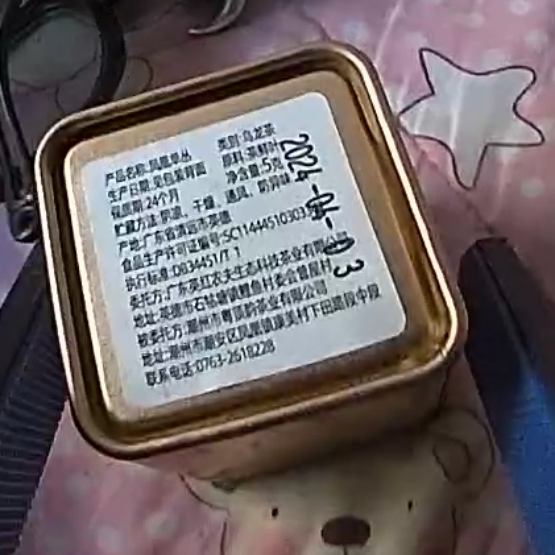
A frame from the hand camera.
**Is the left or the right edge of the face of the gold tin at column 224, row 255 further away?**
The left edge

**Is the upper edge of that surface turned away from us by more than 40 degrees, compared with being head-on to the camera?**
No

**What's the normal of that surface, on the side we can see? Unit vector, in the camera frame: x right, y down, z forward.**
[-0.13, -0.26, -0.96]

